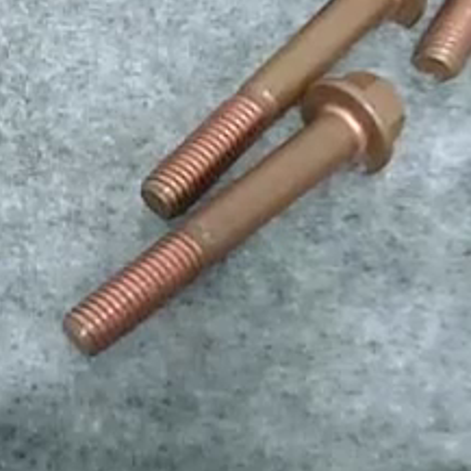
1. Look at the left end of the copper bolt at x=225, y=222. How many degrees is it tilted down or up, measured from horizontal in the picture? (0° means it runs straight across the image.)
38 degrees down
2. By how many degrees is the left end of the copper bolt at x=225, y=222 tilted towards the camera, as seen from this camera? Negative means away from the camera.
24
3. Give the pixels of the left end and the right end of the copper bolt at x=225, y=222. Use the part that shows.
x=73, y=342 and x=394, y=89
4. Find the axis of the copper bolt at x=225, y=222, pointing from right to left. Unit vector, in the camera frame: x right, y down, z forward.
x=-0.71, y=0.58, z=-0.40
